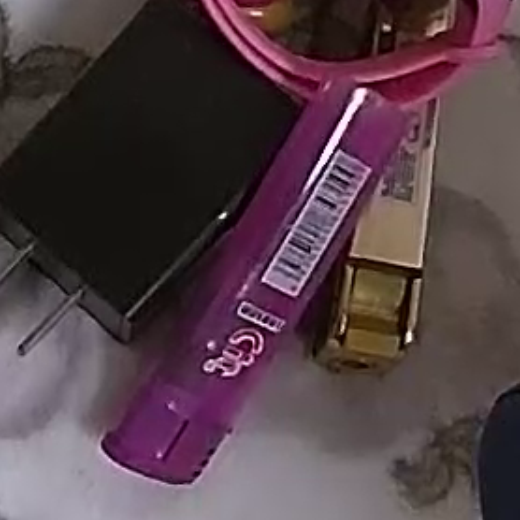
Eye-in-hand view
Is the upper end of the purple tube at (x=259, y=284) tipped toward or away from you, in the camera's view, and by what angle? Toward by 7 degrees
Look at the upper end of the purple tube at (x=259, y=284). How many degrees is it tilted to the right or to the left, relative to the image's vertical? Right by 31 degrees
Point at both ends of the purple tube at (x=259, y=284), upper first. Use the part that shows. (x=373, y=87) and (x=137, y=475)
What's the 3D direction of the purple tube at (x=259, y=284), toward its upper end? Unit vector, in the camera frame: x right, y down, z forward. [0.51, -0.85, -0.09]
